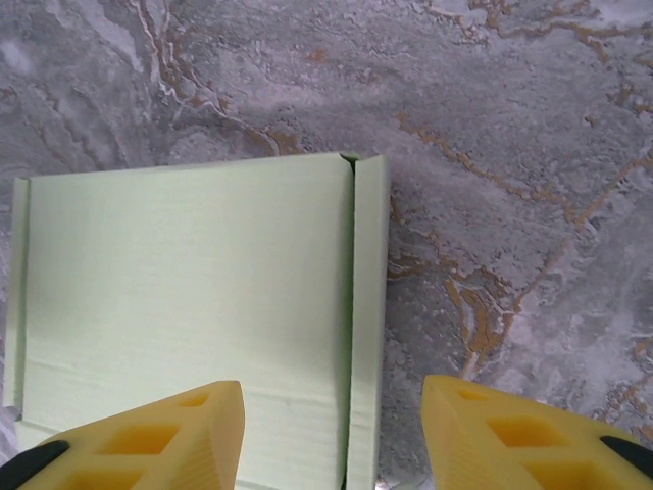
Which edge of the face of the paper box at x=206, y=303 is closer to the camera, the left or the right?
the right edge
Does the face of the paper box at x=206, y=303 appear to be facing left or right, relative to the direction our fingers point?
left
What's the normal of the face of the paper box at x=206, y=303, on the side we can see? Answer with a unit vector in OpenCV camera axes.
x=-0.37, y=-0.02, z=-0.93
